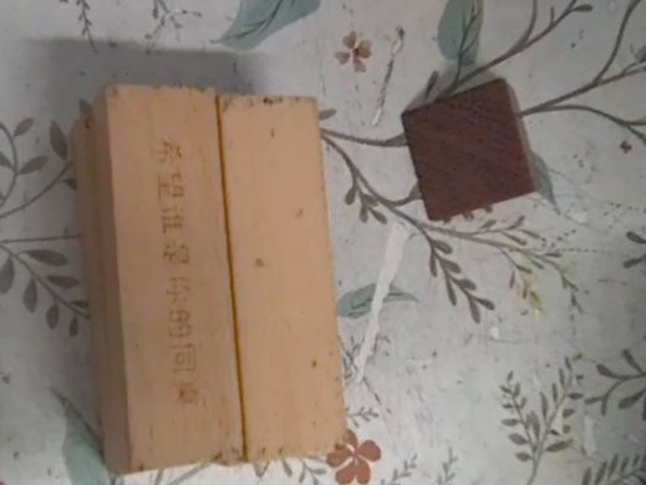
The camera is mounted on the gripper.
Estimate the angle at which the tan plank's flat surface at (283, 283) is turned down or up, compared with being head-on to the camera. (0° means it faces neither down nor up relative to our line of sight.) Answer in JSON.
{"direction": "up", "degrees": 6}

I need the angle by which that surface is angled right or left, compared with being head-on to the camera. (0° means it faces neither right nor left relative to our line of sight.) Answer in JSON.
{"direction": "right", "degrees": 24}

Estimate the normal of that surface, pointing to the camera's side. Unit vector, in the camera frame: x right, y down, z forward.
x=0.45, y=-0.14, z=-0.88

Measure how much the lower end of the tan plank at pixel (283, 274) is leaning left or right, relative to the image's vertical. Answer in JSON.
{"direction": "right", "degrees": 4}

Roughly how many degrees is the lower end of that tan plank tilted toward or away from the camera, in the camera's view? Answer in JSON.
{"direction": "toward", "degrees": 6}

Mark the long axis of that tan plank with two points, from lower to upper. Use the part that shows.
(294, 457) and (271, 92)

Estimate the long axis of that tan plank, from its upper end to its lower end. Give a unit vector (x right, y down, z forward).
x=0.07, y=0.99, z=-0.13

